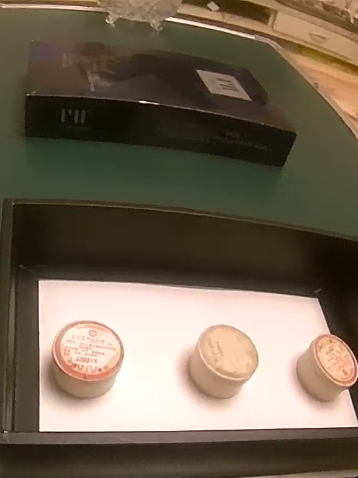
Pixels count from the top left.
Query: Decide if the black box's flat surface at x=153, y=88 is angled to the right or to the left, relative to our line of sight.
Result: right
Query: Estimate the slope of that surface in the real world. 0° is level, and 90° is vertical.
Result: 2 deg
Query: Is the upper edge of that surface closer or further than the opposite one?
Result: further
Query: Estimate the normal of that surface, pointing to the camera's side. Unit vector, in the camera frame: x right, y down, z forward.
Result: [0.27, -0.70, -0.66]
